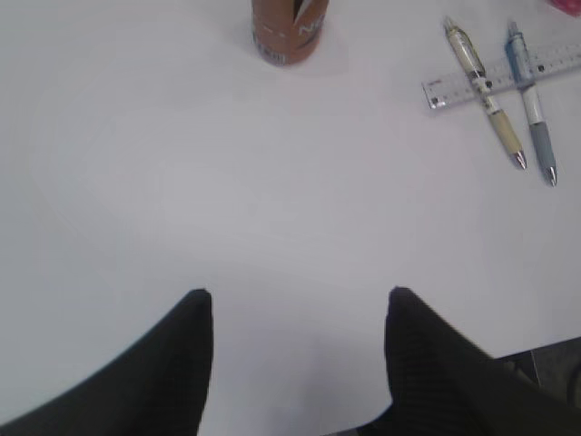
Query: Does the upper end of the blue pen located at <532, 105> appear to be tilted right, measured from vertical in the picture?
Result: nope
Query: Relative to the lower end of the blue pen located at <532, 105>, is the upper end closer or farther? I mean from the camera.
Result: farther
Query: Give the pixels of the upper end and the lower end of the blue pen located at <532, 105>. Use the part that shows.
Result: <509, 22> and <554, 185>
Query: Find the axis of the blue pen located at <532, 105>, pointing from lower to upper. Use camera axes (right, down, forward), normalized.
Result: [-0.20, -0.98, 0.07]
